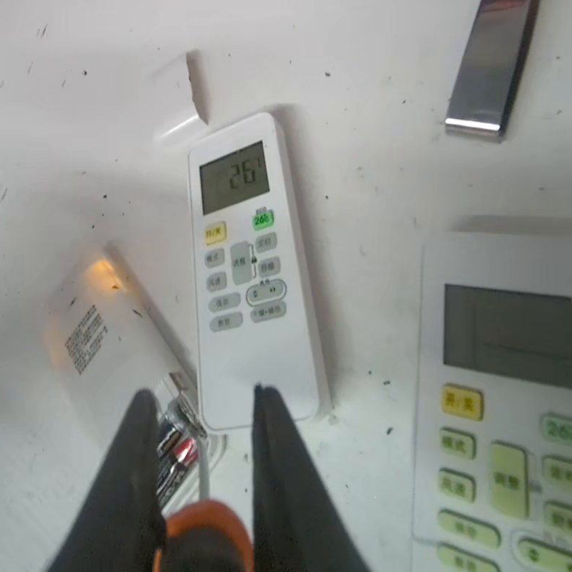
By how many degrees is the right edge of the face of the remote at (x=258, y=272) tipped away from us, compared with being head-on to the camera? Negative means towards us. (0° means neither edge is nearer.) -30
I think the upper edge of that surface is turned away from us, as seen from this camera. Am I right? yes
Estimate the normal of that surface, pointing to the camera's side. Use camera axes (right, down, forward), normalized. (-0.44, -0.19, -0.88)
